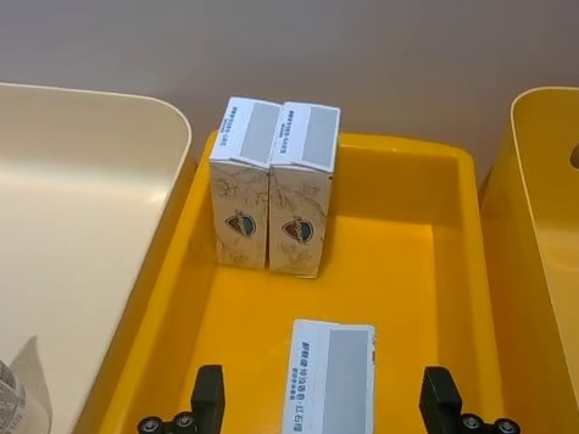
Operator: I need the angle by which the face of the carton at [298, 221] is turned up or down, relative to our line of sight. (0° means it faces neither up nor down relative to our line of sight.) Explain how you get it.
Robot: Normal (right, down, forward): [-0.16, 0.70, -0.69]
Result: down by 46°
